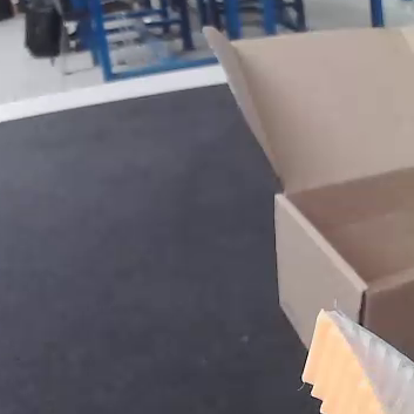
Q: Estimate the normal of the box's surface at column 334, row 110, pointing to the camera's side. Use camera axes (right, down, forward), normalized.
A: x=0.14, y=-0.39, z=-0.91
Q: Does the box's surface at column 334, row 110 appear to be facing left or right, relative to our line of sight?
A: Right.
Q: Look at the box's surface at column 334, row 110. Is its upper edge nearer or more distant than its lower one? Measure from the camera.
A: More distant.
